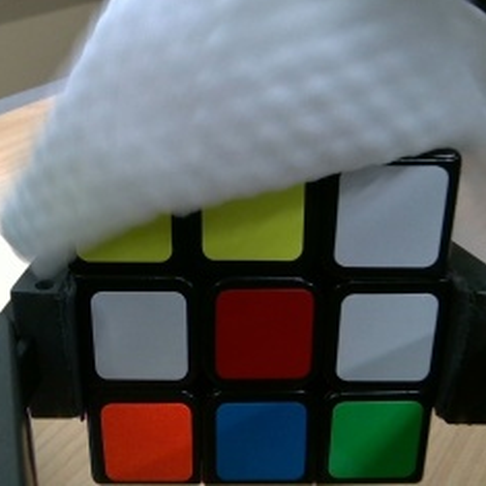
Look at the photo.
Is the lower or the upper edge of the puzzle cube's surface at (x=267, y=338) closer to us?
Upper

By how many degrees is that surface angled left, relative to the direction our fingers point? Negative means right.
3

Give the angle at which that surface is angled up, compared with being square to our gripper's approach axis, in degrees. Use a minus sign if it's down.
8

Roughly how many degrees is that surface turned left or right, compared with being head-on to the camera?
Right by 6°

